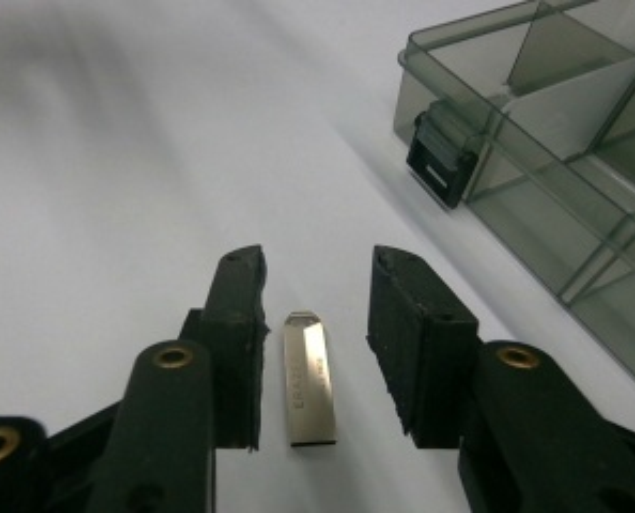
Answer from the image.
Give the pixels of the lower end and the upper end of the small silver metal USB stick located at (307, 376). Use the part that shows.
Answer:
(313, 445) and (302, 312)
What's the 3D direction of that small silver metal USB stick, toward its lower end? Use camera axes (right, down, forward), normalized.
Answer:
[0.09, 0.79, -0.60]
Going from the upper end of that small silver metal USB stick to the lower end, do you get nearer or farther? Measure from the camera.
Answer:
Nearer
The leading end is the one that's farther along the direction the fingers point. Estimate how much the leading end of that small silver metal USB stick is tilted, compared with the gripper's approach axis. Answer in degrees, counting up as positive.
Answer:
34
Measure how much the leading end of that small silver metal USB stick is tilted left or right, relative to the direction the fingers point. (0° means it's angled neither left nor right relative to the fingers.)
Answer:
Left by 3°
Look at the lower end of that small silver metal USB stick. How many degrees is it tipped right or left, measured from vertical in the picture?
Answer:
Right by 5°
